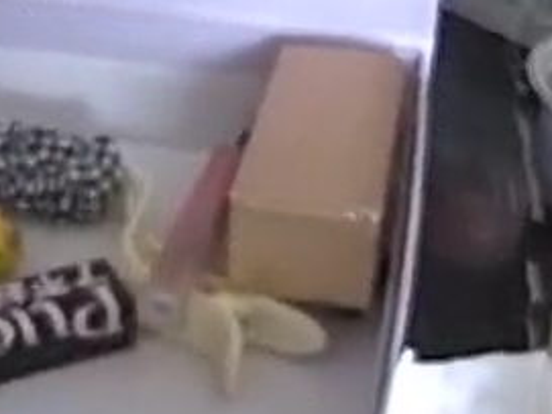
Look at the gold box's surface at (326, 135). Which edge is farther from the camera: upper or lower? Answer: The upper edge.
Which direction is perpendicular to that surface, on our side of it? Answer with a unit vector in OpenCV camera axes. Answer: x=0.04, y=-0.82, z=-0.57
